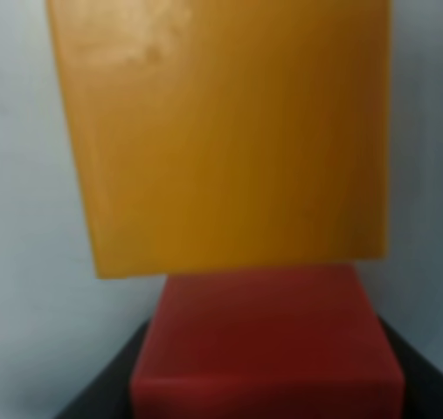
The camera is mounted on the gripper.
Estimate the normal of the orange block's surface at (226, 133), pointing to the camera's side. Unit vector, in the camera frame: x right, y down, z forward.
x=0.00, y=0.31, z=-0.95

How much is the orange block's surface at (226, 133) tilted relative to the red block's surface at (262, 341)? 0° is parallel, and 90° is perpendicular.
78°

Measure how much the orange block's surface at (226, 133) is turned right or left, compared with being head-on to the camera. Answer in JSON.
{"direction": "right", "degrees": 1}

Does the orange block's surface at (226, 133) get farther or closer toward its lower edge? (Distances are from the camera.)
Farther

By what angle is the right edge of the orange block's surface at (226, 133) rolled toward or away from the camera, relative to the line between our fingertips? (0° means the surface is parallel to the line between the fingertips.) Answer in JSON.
{"direction": "away", "degrees": 2}

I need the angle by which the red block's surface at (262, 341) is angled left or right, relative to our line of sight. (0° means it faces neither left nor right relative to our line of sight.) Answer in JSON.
{"direction": "none", "degrees": 0}

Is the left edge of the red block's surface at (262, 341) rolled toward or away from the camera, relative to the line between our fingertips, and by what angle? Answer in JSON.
{"direction": "away", "degrees": 1}

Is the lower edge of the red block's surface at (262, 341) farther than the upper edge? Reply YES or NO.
NO

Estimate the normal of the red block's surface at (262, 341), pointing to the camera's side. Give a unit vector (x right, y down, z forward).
x=-0.04, y=-0.86, z=-0.50

